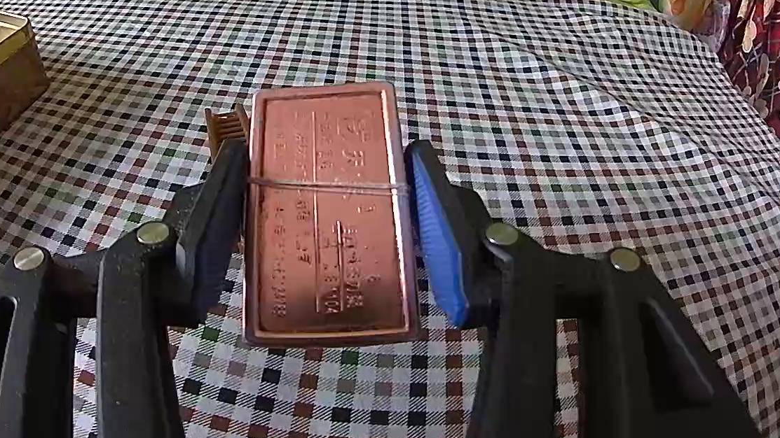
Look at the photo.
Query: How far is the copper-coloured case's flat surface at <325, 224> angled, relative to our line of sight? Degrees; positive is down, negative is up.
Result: -15
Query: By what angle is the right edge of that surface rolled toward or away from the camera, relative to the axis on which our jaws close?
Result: 4 degrees toward
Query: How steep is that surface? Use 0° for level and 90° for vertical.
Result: 21 degrees
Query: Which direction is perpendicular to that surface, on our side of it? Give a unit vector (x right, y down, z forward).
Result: (0.06, -0.28, -0.96)
